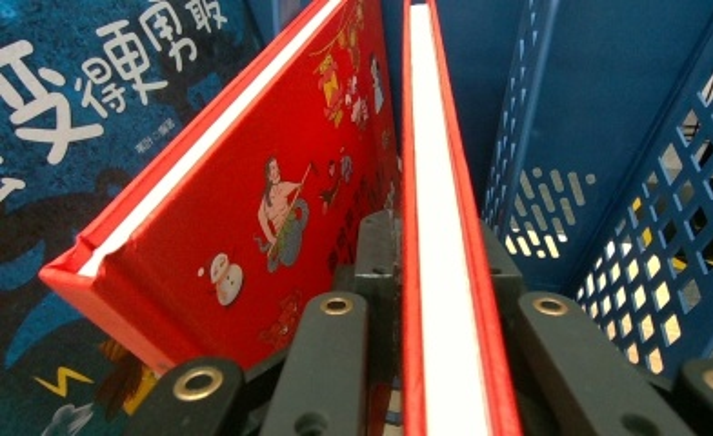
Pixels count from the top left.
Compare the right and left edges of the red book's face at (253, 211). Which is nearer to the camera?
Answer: left
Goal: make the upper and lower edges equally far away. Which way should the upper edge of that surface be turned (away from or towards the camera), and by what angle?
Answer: turn it away from the camera by 6 degrees
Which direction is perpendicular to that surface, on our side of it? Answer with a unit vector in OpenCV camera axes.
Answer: x=0.94, y=0.07, z=-0.33
